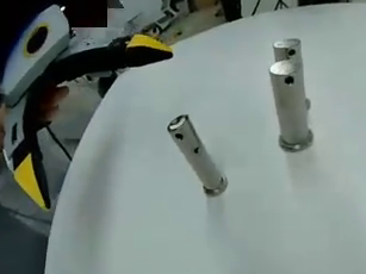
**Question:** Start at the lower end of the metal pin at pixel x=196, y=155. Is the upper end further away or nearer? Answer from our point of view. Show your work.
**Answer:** Ends: upper x=174, y=118; lower x=221, y=193
Axis, lower to upper (right, down, forward): x=-0.46, y=-0.69, z=-0.56
Result: nearer

